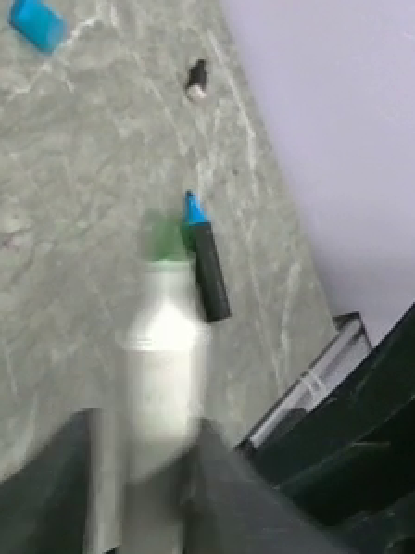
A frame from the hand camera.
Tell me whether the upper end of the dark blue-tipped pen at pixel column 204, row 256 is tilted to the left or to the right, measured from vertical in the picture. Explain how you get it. Ends: upper column 189, row 191; lower column 220, row 320
Result: Left.
